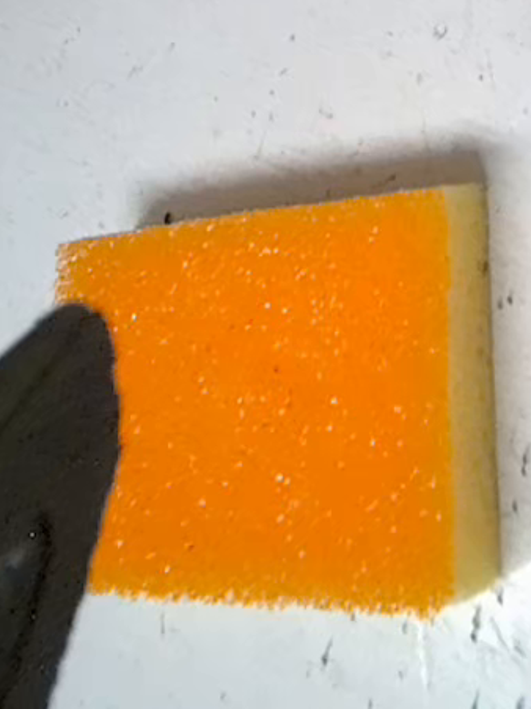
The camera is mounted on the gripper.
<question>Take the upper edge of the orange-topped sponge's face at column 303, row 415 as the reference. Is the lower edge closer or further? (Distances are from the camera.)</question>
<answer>further</answer>
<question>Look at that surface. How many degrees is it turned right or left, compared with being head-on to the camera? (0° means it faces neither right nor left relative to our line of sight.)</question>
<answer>44° left</answer>
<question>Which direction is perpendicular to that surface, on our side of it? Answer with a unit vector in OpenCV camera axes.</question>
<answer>(-0.72, 0.08, -0.69)</answer>
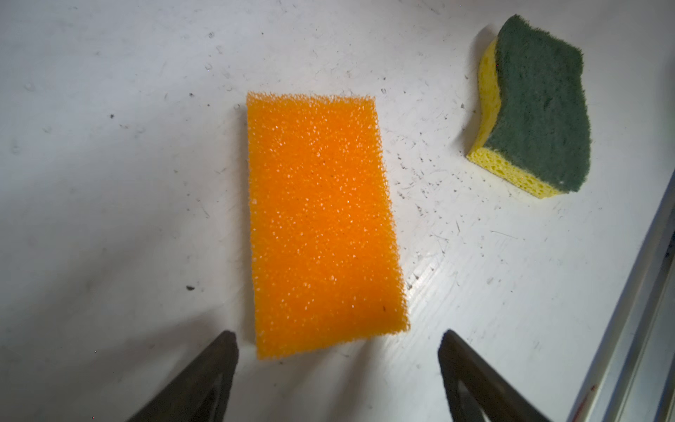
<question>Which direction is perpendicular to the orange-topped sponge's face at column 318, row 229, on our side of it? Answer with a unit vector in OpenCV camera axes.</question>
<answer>(0.20, -0.21, -0.96)</answer>
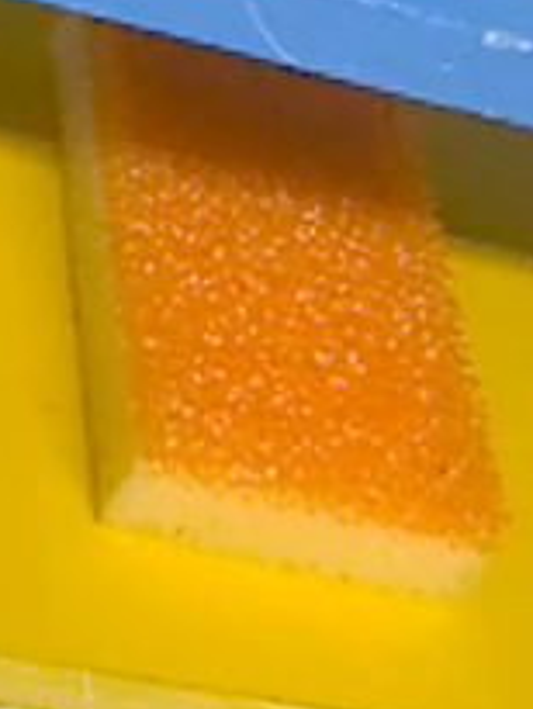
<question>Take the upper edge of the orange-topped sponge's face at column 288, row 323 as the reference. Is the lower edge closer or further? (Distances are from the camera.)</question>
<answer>closer</answer>
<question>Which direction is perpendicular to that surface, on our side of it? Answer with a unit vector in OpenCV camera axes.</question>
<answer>(0.45, -0.61, -0.65)</answer>
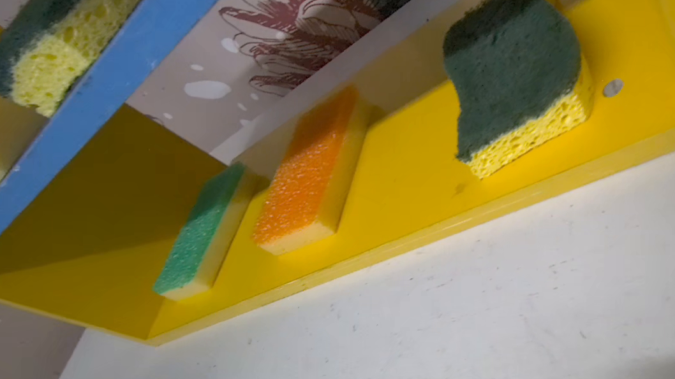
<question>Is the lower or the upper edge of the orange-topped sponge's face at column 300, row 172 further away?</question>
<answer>the upper edge</answer>
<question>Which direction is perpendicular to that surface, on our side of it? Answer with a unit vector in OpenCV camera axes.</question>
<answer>(-0.74, -0.50, -0.44)</answer>
